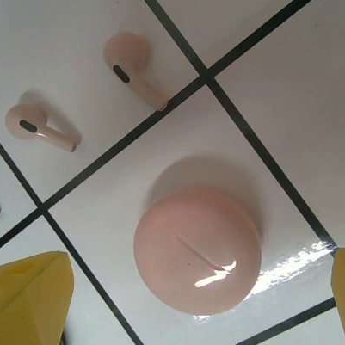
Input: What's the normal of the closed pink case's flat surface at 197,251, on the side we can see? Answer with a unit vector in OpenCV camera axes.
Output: (-0.34, 0.24, -0.91)
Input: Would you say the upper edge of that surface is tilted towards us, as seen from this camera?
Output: yes
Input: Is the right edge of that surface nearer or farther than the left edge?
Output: nearer
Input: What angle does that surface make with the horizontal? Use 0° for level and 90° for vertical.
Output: 2 degrees
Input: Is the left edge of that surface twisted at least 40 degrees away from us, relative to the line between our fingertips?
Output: no
